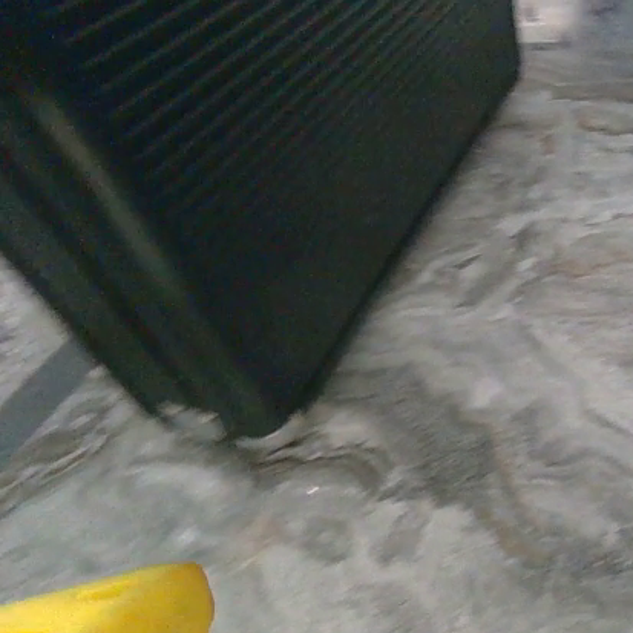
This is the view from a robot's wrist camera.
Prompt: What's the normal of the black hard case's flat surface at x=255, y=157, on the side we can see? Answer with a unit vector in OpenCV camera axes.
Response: (0.80, 0.13, -0.59)

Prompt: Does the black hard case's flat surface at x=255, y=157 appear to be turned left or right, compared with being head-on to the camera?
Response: Right.

